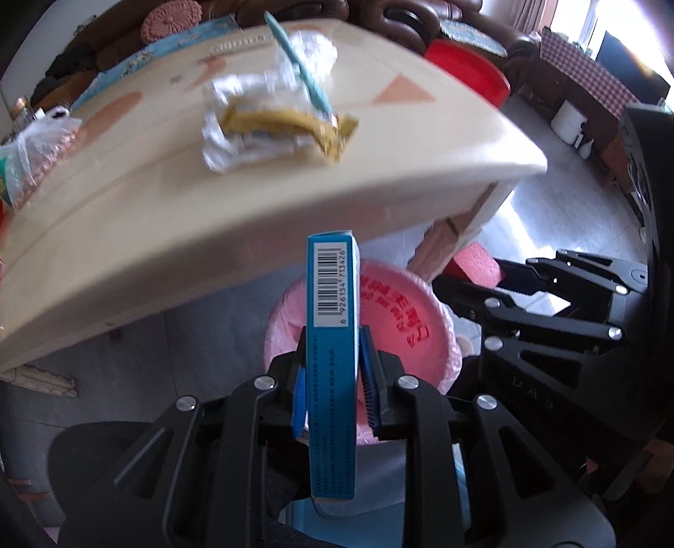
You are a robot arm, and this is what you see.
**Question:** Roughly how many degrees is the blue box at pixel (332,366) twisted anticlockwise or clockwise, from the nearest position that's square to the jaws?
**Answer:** anticlockwise by 1°

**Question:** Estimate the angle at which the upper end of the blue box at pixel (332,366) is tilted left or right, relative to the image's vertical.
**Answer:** left by 1°

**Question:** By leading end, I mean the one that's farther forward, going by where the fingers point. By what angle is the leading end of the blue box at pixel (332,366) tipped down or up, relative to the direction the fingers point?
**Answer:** up by 62°

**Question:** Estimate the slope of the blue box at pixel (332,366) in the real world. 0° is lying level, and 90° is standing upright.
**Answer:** 12°

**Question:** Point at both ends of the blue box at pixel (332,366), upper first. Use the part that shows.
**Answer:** (331,231) and (334,499)

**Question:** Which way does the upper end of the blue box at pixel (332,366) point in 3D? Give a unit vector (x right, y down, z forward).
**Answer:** x=-0.01, y=-0.98, z=0.21

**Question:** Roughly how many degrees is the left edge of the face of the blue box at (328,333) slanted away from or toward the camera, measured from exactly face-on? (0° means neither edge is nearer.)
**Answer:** away from the camera by 2°

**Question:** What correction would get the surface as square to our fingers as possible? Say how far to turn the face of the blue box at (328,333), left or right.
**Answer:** turn it right by 2°

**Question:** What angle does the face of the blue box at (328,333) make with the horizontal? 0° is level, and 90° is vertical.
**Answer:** 12°

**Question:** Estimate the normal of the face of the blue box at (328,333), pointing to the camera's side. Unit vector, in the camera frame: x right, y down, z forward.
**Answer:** x=-0.01, y=-0.22, z=-0.98

